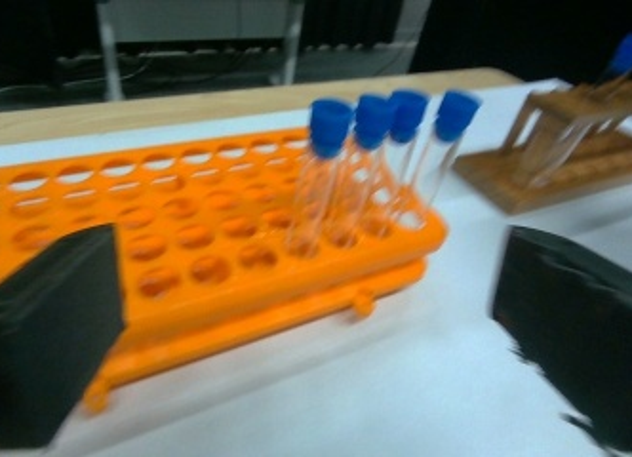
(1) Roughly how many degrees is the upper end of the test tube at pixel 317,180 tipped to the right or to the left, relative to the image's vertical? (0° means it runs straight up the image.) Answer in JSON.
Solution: {"direction": "right", "degrees": 13}
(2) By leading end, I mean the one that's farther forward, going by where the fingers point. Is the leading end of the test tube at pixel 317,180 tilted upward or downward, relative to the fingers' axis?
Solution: down
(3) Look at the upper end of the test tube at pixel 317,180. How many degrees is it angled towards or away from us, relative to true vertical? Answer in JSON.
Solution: {"direction": "towards", "degrees": 2}
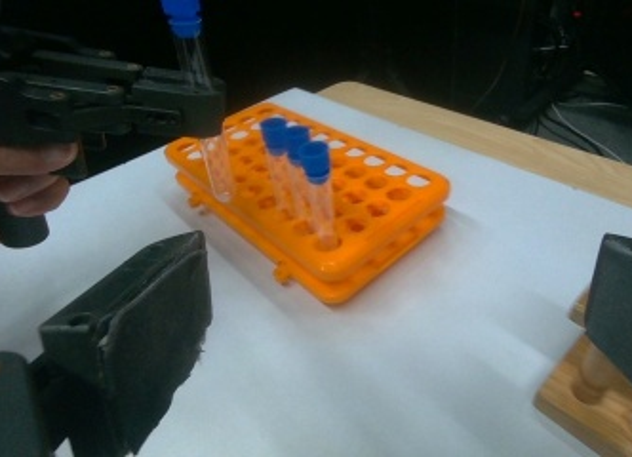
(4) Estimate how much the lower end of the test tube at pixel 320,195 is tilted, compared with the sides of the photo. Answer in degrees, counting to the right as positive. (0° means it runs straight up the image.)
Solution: 7
